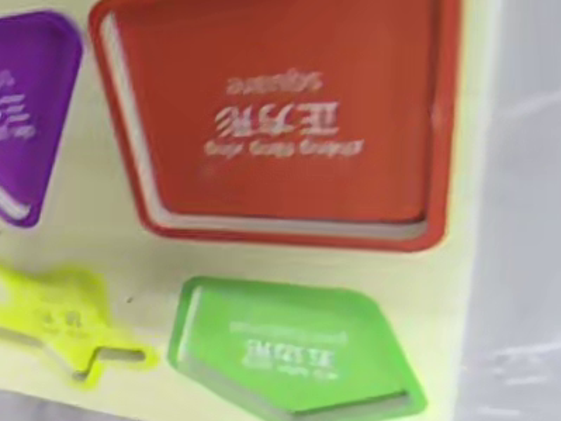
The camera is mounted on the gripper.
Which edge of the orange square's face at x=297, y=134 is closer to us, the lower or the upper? upper
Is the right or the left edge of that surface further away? left
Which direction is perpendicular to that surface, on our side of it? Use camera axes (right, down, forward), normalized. (-0.28, 0.65, -0.70)
